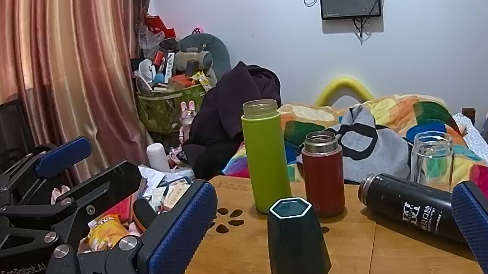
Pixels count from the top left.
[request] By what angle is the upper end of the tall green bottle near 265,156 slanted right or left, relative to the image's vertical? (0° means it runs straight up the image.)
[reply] 7° left
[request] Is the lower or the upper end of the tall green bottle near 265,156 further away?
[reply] Lower
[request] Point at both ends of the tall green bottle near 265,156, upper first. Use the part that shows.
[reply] 259,99 and 274,212
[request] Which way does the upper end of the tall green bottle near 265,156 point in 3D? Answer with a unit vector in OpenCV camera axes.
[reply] x=-0.12, y=-0.95, z=-0.28
